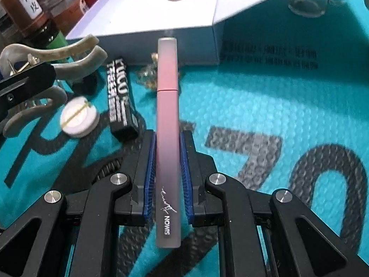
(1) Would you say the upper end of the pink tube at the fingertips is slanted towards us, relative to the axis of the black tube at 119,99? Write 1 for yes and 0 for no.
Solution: 1
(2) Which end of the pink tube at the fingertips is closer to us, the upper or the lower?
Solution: lower
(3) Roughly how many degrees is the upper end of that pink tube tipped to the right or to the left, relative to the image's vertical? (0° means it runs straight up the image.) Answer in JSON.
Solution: {"direction": "none", "degrees": 0}
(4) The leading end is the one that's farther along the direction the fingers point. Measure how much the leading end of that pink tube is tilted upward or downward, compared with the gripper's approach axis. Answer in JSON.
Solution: {"direction": "up", "degrees": 45}
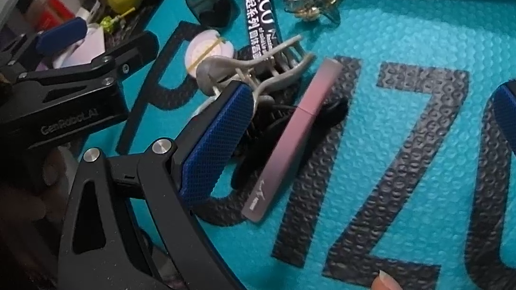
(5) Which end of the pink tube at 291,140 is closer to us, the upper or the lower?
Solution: upper
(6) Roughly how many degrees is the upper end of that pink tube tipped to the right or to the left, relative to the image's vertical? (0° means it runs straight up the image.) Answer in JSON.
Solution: {"direction": "right", "degrees": 28}
